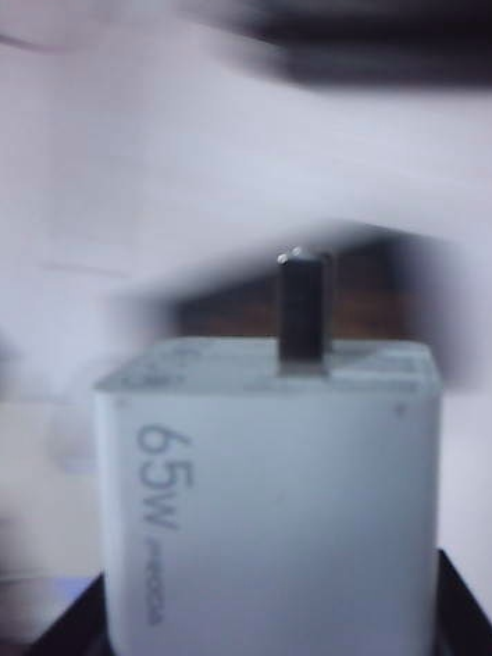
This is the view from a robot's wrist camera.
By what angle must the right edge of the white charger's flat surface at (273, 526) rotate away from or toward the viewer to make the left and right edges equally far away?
turn it 5° away from the viewer
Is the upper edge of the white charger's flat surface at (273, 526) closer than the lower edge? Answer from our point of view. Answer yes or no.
yes
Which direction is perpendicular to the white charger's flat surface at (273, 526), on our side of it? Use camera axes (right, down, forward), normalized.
[-0.13, 0.16, -0.98]
